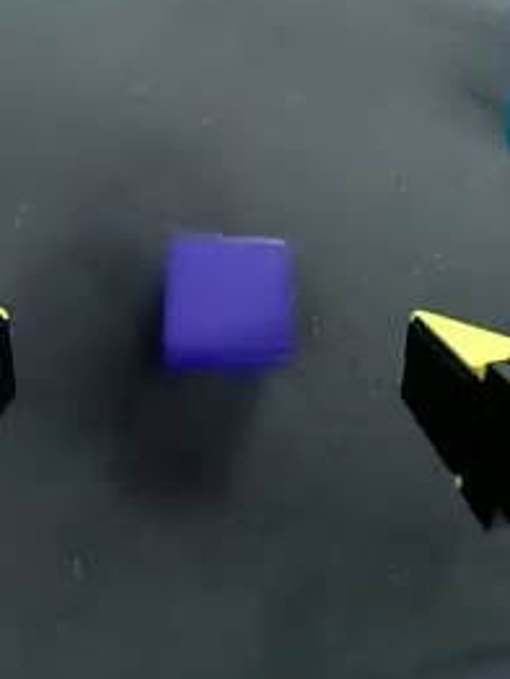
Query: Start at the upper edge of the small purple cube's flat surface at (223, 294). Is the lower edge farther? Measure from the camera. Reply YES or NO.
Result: NO
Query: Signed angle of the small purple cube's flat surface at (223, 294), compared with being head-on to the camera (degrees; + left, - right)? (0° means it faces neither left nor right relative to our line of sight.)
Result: -8
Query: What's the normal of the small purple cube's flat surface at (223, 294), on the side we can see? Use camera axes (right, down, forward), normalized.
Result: (0.18, -0.19, -0.97)
